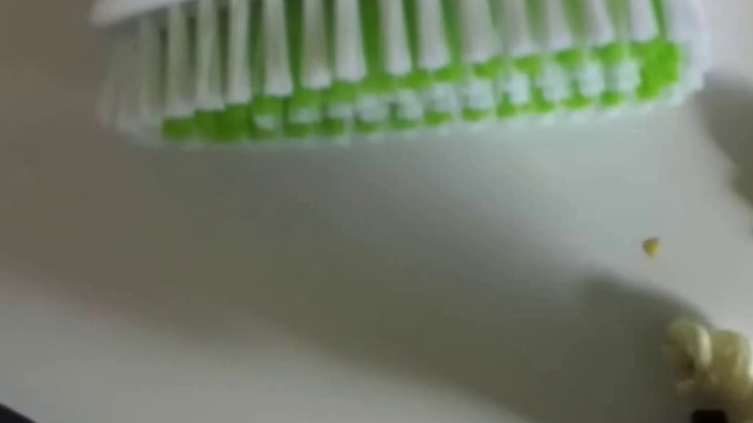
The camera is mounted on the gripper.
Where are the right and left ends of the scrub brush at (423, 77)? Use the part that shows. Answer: (707, 65) and (93, 91)
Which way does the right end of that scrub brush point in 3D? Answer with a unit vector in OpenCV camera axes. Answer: x=0.97, y=-0.08, z=-0.25
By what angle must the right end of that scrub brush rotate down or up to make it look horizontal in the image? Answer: turn it down by 2 deg
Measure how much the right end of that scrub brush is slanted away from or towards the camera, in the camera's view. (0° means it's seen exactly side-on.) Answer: towards the camera by 11 deg
